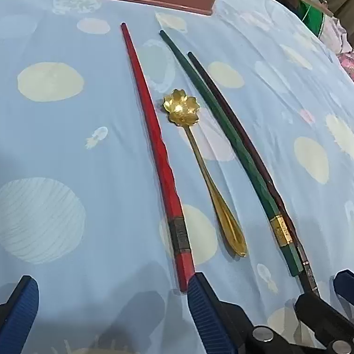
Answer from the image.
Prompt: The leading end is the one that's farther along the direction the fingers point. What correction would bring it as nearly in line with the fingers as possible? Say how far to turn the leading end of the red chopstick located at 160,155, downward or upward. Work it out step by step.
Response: Ends: upper 122,23; lower 188,291
Axis, lower to upper (right, down, forward): x=-0.22, y=-0.85, z=0.48
Fingers: x=-0.23, y=-0.18, z=0.96
Result: Turn it downward by 48°.

